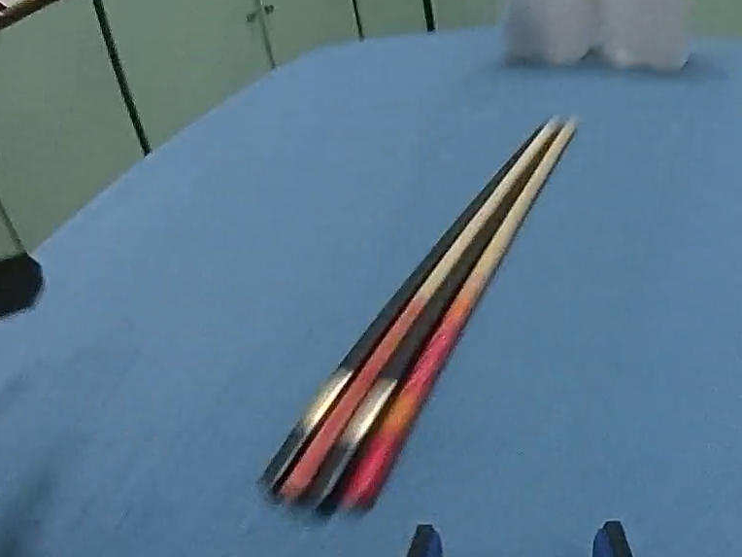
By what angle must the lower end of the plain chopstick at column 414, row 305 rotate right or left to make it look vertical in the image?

Turn it 36 deg right

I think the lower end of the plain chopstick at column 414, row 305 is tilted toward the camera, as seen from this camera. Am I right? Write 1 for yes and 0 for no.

1

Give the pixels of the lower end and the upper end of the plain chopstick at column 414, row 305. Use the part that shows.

column 282, row 498 and column 558, row 121

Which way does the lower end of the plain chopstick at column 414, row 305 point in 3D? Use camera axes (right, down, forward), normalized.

(-0.49, 0.57, -0.66)

